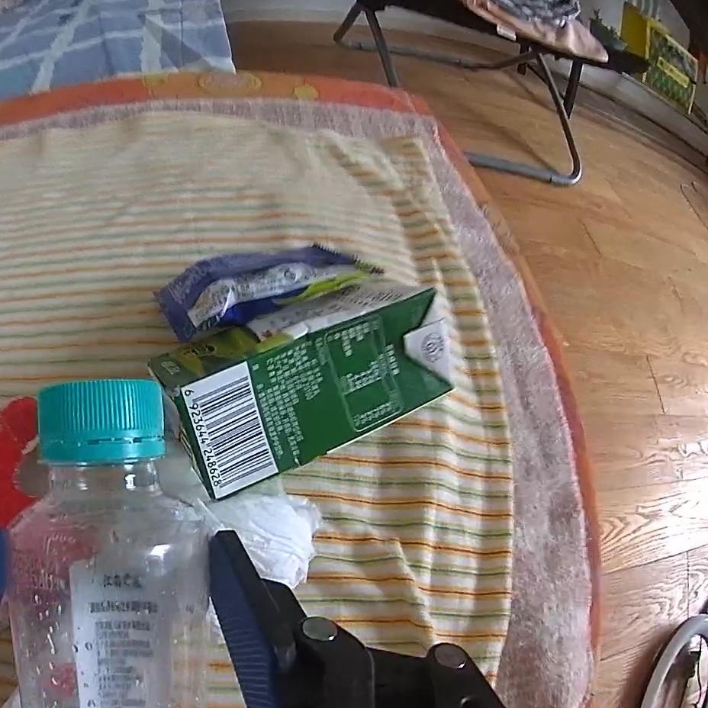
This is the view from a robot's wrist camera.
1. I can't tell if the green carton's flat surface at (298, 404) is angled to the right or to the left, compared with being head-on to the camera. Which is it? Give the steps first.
Normal (right, down, forward): x=0.53, y=0.06, z=-0.84
Result: Right.
